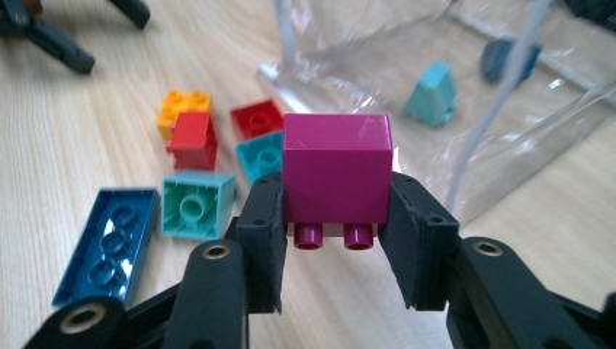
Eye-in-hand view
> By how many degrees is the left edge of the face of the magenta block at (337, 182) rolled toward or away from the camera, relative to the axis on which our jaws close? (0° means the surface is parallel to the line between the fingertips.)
2 degrees away.
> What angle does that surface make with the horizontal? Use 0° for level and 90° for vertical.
49 degrees.
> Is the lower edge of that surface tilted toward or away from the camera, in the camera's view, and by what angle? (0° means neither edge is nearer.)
13 degrees away.
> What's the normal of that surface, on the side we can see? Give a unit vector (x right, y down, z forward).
[-0.03, 0.20, -0.98]
